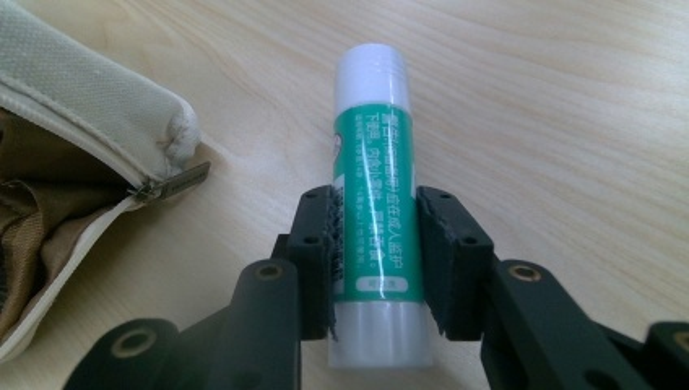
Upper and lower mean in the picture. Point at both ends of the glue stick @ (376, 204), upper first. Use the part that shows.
(370, 44) and (382, 367)
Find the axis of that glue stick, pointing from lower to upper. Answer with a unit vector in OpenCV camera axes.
(0.00, -0.91, 0.41)
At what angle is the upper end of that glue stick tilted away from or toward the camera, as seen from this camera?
28 degrees away
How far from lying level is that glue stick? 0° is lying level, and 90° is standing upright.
2 degrees
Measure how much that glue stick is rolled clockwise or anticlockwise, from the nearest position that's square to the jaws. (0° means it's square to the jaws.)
0 degrees
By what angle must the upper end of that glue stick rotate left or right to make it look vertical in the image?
turn it 2 degrees right
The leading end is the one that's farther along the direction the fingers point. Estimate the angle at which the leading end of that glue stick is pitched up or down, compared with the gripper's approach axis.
49 degrees up
